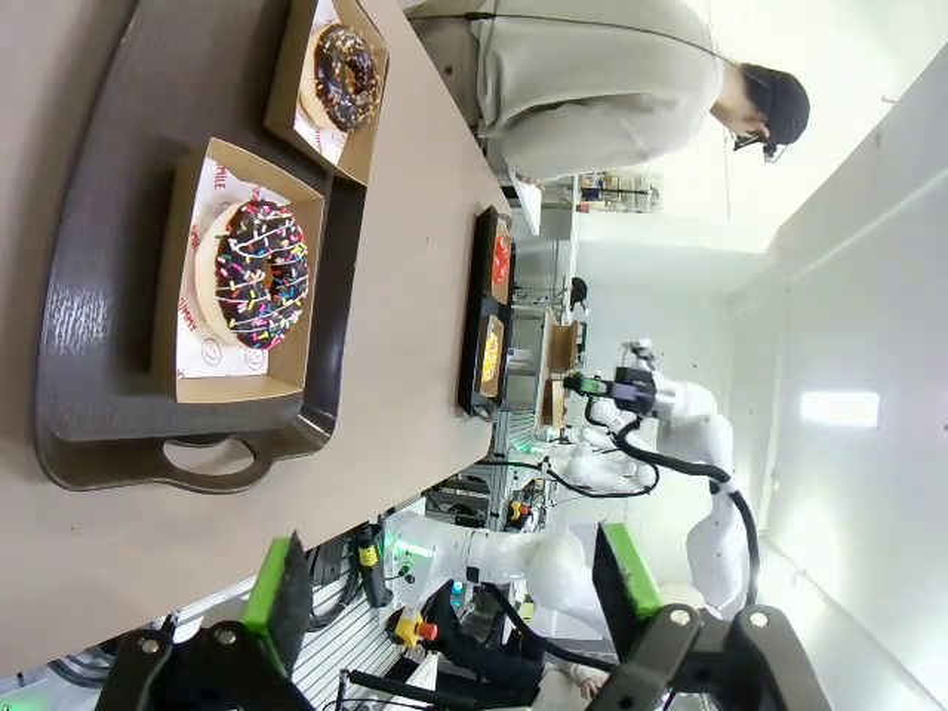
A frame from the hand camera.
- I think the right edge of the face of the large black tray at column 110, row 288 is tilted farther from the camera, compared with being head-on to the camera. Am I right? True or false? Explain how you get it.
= Normal (right, down, forward): (0.96, 0.09, -0.25)
Result: true
